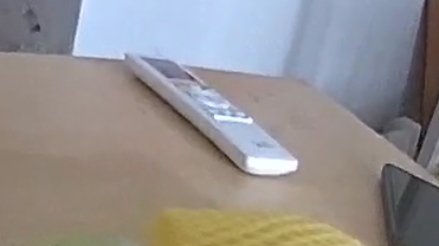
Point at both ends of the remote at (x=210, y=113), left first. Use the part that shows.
(x=129, y=51) and (x=289, y=179)
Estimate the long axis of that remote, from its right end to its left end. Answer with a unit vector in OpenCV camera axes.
[-0.57, -0.44, 0.69]
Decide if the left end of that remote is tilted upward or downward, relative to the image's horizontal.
Up.
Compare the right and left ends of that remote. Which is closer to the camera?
Right.
